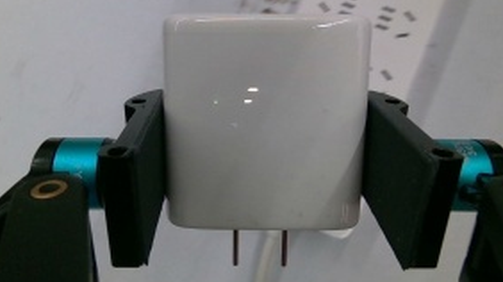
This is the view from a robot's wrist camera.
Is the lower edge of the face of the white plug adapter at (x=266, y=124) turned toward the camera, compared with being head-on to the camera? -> no
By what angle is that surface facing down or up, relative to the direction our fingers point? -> 8° up
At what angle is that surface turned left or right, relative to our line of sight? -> 3° right
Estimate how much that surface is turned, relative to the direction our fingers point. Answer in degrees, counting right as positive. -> -3
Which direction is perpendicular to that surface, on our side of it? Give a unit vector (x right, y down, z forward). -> x=0.01, y=0.23, z=-0.97
